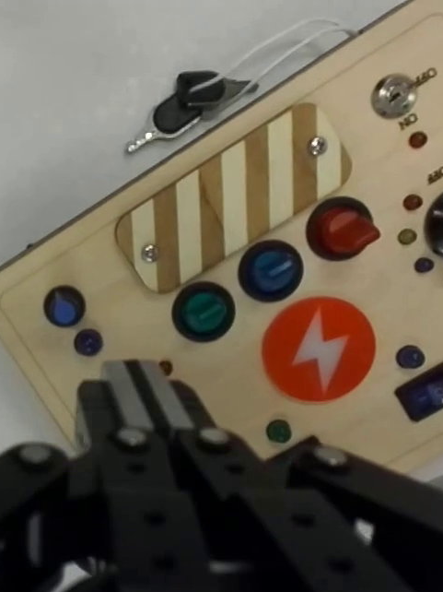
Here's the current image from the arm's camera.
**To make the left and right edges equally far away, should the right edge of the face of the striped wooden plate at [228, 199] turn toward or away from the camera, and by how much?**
turn it toward the camera by 12 degrees

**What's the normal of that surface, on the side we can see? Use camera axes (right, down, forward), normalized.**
x=0.20, y=0.11, z=-0.97

